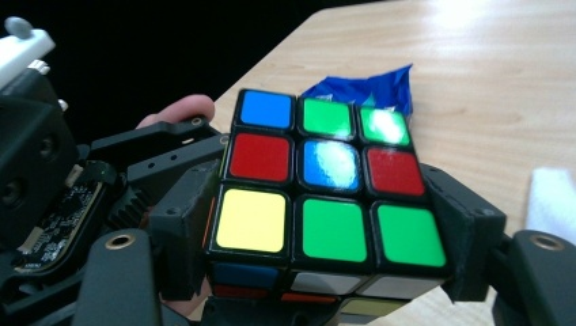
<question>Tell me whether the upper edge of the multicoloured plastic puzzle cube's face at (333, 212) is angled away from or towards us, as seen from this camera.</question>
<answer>away</answer>
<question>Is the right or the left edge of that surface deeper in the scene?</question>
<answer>right</answer>
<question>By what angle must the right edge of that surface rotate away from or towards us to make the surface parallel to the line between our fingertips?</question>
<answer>turn it 9 degrees towards us</answer>
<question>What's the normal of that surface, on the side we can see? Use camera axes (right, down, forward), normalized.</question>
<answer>(0.17, -0.55, -0.82)</answer>
